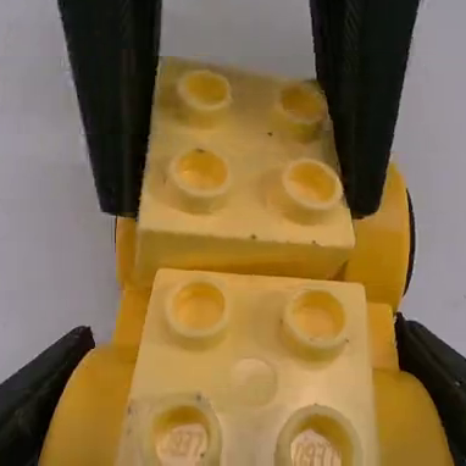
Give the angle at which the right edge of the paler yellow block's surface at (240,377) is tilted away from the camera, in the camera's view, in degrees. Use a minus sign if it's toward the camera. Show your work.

Normal (right, down, forward): x=0.03, y=-0.51, z=-0.86
Result: 3

